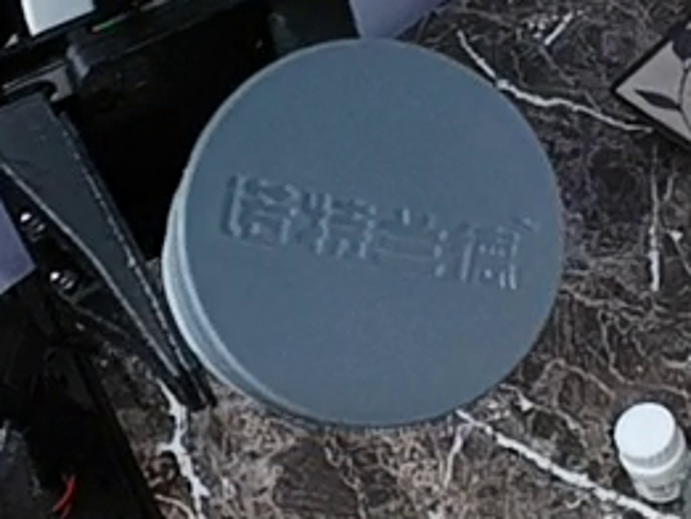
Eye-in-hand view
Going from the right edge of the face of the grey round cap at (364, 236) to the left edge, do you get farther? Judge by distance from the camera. No
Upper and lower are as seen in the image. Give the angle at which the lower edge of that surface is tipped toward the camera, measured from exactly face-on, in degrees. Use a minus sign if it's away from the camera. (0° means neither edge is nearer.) 7
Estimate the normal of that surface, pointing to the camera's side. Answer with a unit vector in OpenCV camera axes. [0.21, -0.09, -0.97]
